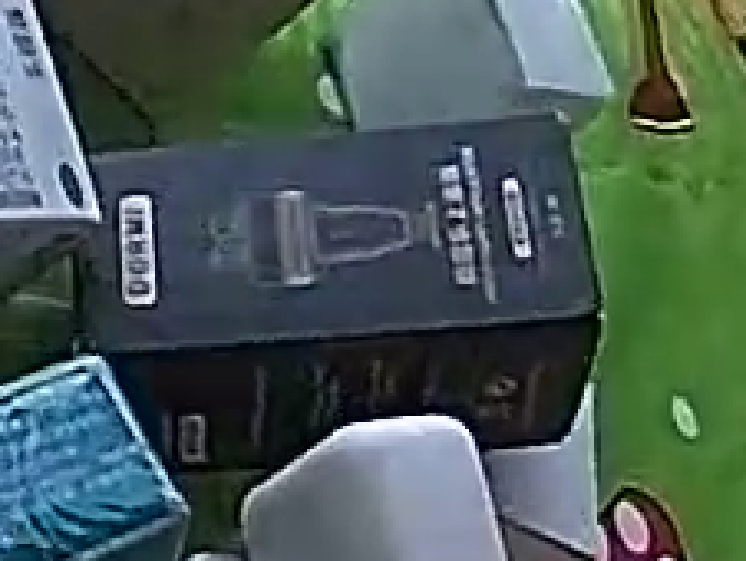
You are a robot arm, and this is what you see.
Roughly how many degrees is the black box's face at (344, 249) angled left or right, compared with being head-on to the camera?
5° right
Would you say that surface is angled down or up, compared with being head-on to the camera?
up
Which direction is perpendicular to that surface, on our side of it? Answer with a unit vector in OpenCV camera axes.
[0.08, -0.52, -0.85]
